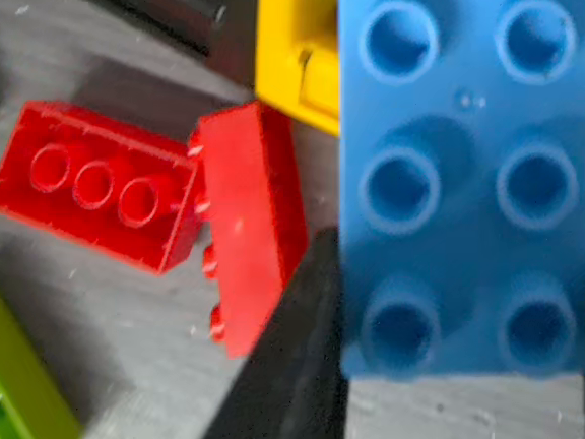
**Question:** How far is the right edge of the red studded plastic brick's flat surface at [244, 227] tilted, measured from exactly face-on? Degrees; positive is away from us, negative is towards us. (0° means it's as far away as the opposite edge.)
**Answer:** -19

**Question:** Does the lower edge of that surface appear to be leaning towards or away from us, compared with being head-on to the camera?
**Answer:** Away from us

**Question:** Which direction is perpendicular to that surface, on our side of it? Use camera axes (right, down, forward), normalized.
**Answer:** [-0.27, 0.15, -0.95]

